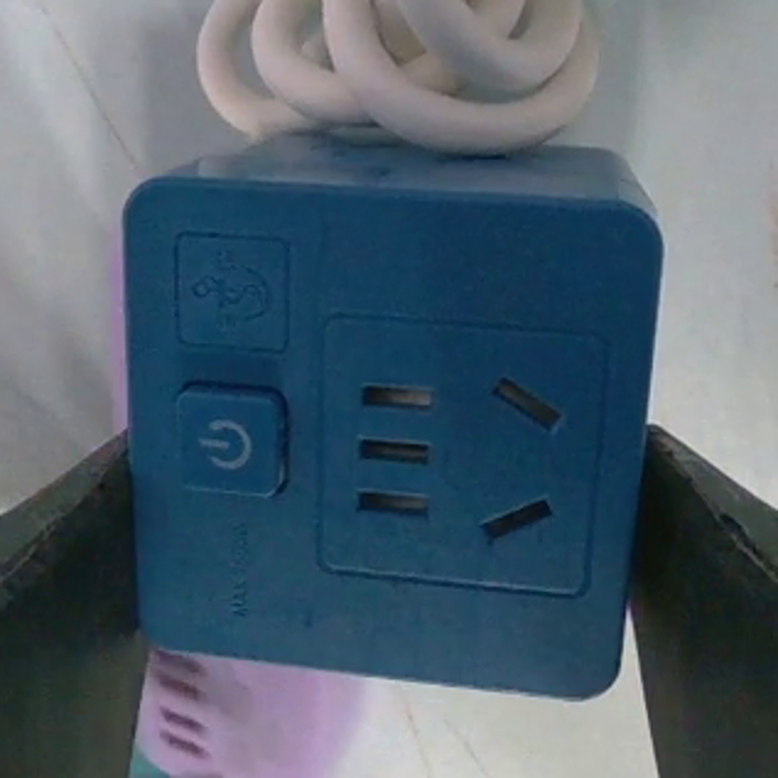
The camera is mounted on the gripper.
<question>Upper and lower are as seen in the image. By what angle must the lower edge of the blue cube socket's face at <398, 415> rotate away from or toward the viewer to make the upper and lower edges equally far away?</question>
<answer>turn it 20 degrees toward the viewer</answer>
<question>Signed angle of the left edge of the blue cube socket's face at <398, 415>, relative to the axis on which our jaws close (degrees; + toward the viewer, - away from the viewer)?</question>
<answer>-9</answer>
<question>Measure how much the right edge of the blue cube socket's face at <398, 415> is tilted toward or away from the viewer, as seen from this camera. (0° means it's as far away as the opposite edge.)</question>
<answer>10 degrees toward the viewer</answer>
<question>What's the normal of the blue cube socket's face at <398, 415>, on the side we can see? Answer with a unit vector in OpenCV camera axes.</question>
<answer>[-0.17, 0.31, -0.93]</answer>
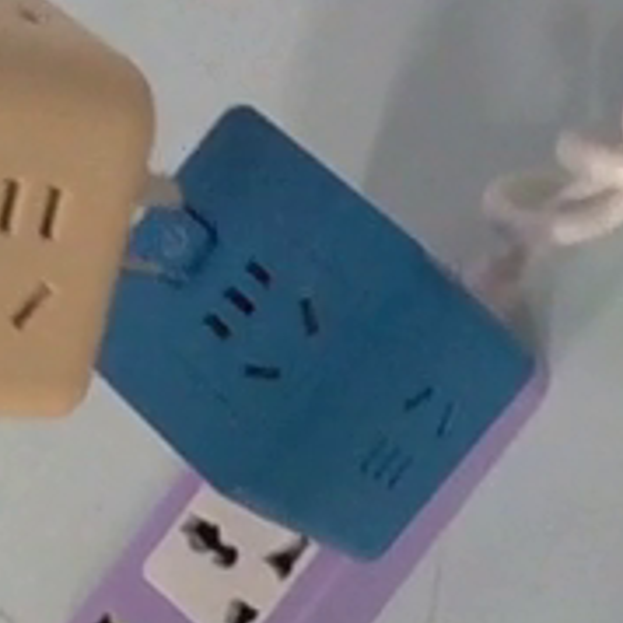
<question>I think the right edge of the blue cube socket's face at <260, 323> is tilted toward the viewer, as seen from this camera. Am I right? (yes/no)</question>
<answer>yes</answer>
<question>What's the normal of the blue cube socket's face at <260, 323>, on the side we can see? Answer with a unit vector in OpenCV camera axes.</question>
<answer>[-0.47, -0.32, -0.82]</answer>
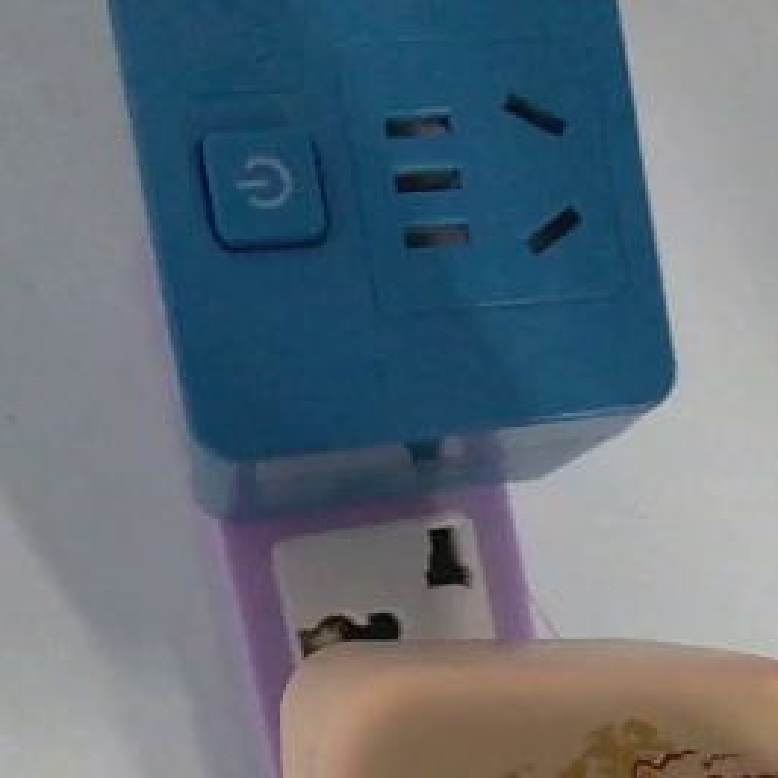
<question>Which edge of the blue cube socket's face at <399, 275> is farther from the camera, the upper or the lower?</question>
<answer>the upper edge</answer>
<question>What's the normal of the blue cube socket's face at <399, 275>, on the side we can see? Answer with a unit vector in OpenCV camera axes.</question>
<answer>[0.16, -0.18, -0.97]</answer>
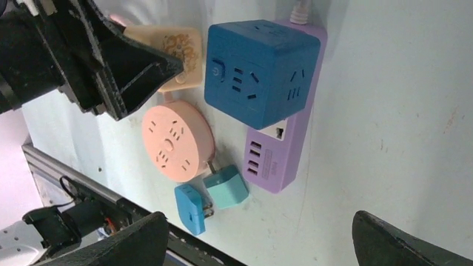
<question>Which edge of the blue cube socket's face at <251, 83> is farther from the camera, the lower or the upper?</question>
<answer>the lower edge</answer>
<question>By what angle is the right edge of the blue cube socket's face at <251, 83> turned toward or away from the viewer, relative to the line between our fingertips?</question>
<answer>36 degrees toward the viewer</answer>
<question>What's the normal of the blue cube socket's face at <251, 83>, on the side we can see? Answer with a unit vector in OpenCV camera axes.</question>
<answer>[-0.65, 0.29, -0.70]</answer>
